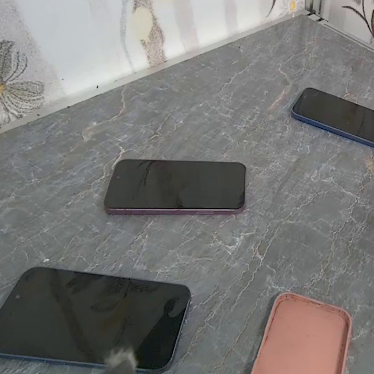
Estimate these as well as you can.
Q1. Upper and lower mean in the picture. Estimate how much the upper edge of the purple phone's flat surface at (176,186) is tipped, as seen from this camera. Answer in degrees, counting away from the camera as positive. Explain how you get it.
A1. Normal (right, down, forward): (-0.08, -0.67, -0.74)
Result: 42

